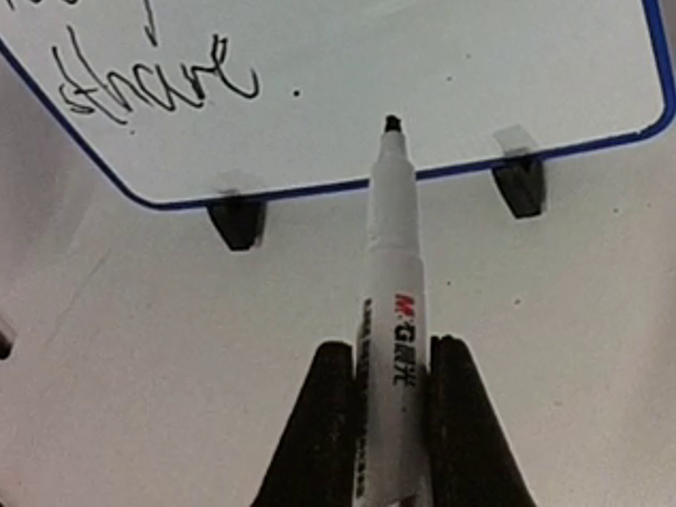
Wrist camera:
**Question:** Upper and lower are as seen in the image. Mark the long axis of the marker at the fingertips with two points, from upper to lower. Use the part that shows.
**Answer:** (396, 118) and (390, 506)

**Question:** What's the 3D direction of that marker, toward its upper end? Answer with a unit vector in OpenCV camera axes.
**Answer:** [0.07, -0.72, 0.69]

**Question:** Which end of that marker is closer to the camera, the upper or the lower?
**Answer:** lower

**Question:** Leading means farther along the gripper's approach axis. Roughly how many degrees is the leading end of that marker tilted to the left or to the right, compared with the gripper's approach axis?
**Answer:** right by 1 deg

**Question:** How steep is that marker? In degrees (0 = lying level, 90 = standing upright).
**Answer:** 26 deg

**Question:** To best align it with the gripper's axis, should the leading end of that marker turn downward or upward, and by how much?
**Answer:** 0 deg

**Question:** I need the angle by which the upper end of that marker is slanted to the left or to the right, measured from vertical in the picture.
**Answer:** right by 1 deg

